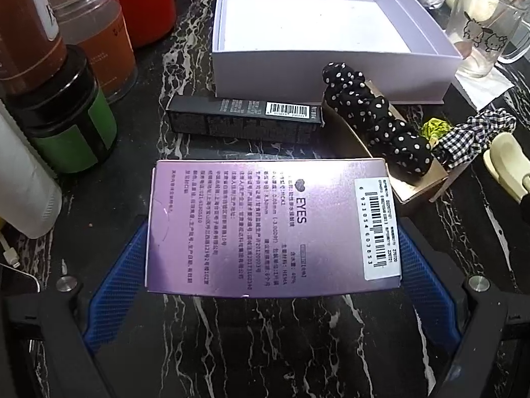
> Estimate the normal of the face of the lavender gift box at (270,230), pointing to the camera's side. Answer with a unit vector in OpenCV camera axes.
(-0.01, -0.25, -0.97)
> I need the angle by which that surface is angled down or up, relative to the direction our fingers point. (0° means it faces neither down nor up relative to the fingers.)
Up by 42°
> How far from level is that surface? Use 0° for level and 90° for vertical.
12°
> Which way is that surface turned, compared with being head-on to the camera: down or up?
Up
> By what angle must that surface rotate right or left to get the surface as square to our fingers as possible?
Turn it right by 1°
